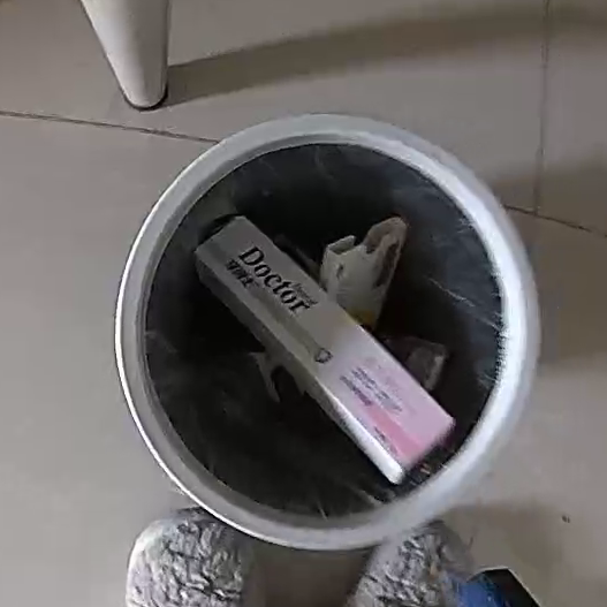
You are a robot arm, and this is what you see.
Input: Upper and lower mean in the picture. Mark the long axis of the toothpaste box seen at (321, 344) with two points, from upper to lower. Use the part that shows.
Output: (209, 233) and (429, 457)
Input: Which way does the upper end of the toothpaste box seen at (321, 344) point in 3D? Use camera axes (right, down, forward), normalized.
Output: (-0.68, -0.67, 0.31)
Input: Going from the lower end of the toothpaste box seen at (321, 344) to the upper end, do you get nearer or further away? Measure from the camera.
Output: Further away
